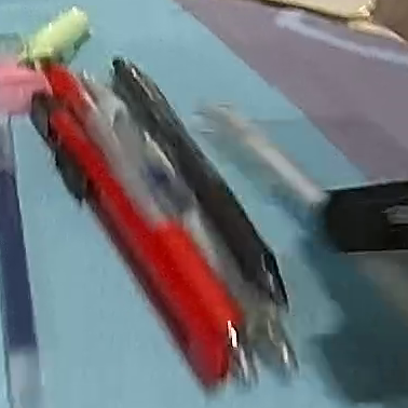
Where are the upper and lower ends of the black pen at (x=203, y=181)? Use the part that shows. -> (x=114, y=60) and (x=283, y=308)
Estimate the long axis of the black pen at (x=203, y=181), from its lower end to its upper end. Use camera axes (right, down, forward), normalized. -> [-0.39, -0.62, 0.68]
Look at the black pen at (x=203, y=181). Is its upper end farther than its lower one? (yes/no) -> Yes
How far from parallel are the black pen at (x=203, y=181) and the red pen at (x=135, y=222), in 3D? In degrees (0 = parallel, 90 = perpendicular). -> 9°
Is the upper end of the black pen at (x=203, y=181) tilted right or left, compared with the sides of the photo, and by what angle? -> Left by 34°
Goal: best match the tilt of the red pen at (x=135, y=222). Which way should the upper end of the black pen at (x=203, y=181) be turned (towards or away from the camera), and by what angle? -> Turn it towards the camera by 7°
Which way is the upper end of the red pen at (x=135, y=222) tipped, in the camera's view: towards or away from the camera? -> Away
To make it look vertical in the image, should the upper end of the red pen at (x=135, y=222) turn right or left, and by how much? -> Turn it right by 35°
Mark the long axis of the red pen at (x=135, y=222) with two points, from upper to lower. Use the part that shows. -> (x=26, y=77) and (x=235, y=374)
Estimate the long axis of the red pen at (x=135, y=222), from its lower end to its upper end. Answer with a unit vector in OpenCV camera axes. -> [-0.50, -0.64, 0.58]
